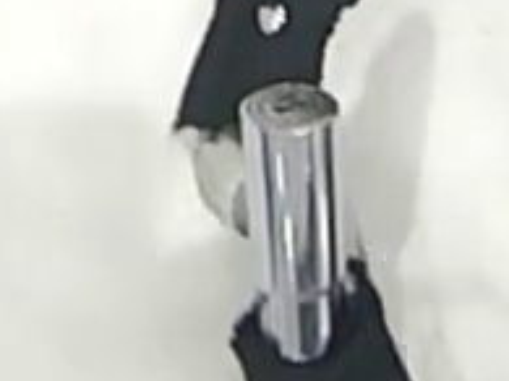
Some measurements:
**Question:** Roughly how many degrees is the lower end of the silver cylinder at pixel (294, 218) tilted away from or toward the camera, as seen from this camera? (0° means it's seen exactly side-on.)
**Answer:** away from the camera by 26°

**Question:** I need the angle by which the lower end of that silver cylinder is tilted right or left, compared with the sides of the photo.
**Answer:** right by 5°

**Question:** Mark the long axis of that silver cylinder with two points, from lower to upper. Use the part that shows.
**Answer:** (306, 361) and (283, 84)

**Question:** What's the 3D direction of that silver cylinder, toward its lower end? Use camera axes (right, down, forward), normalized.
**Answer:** [0.08, 0.91, 0.42]

